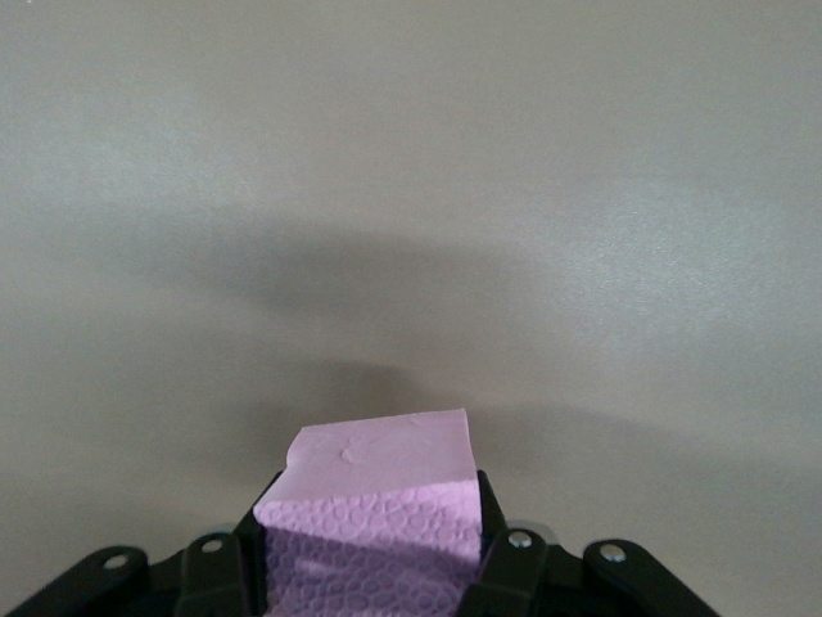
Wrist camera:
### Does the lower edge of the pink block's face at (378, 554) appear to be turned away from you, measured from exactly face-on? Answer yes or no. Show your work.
Normal (right, down, forward): (-0.03, 0.13, -0.99)
Result: Yes.

